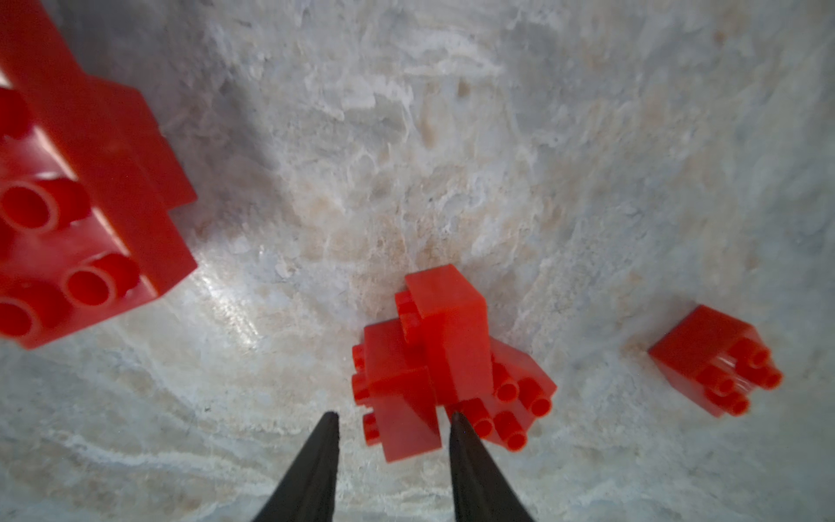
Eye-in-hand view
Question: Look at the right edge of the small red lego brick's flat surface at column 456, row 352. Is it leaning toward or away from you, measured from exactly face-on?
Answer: Away from me.

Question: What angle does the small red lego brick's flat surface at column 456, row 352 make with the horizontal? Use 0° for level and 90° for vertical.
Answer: 3 degrees.

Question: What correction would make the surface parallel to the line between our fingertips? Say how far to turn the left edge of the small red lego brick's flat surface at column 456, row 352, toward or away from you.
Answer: Turn it 6 degrees away from me.

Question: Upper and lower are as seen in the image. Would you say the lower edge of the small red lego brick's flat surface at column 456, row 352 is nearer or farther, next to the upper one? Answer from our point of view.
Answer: Farther.

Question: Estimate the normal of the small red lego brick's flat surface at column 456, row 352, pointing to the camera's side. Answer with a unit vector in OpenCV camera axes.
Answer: (0.16, 0.34, -0.93)

